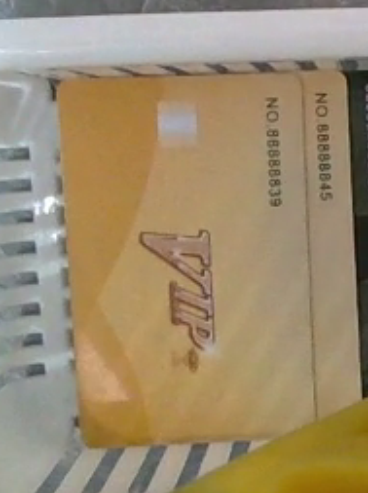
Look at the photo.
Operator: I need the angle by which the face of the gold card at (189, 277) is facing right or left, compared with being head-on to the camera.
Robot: 12° left
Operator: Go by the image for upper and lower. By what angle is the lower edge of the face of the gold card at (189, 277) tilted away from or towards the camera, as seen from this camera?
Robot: 15° away
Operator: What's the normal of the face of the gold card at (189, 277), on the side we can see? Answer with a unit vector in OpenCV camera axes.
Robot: (-0.21, 0.22, -0.95)
